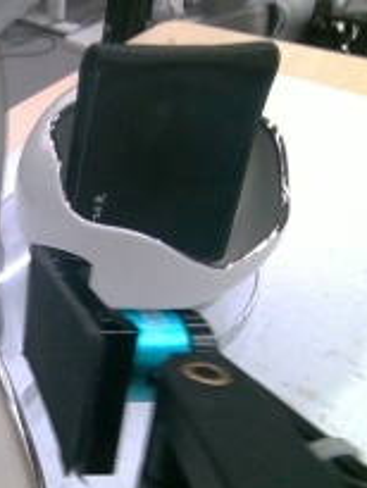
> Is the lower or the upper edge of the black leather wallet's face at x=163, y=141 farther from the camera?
Lower.
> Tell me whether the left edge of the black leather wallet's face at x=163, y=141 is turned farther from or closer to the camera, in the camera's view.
Closer.
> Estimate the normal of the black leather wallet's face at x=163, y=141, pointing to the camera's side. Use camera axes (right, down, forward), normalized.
x=0.51, y=0.37, z=-0.78
